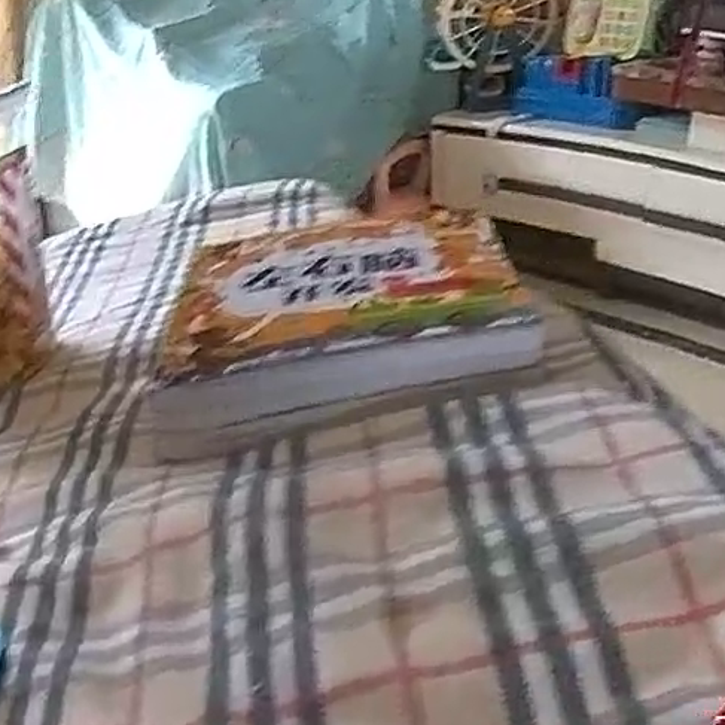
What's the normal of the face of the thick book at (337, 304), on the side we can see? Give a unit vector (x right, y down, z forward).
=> x=-0.10, y=-0.89, z=-0.44
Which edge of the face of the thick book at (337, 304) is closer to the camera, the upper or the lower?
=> The lower edge
